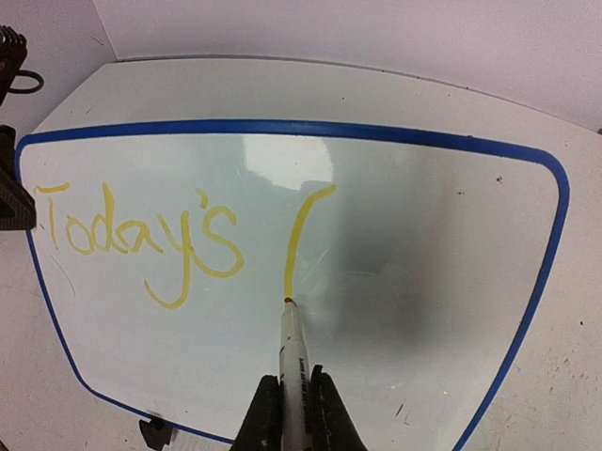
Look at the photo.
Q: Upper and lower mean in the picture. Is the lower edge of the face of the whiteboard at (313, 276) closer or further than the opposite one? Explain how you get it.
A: Normal (right, down, forward): (-0.15, 0.35, -0.92)
Result: Further
